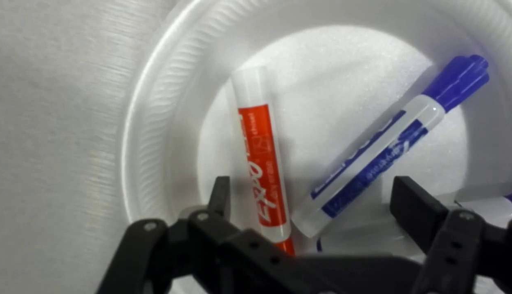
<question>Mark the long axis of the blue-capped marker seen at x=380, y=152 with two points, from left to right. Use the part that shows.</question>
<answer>x=298, y=228 and x=483, y=57</answer>
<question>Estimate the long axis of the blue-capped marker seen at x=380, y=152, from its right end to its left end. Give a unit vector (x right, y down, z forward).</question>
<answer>[-0.68, 0.71, 0.18]</answer>
